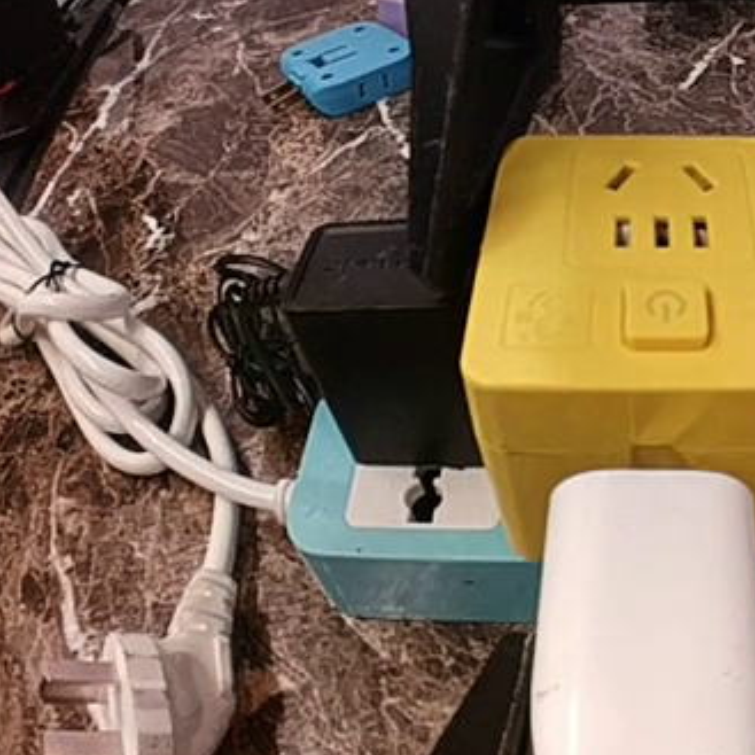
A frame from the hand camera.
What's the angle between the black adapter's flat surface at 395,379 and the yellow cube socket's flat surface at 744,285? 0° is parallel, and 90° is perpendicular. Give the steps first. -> Normal (right, down, forward): [-0.22, 0.73, -0.65]
Other normal: [-0.24, -0.60, -0.77]
Result: 83 deg
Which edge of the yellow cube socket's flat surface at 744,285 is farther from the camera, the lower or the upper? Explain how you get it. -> Normal (right, down, forward): [-0.24, -0.60, -0.77]
Result: The upper edge
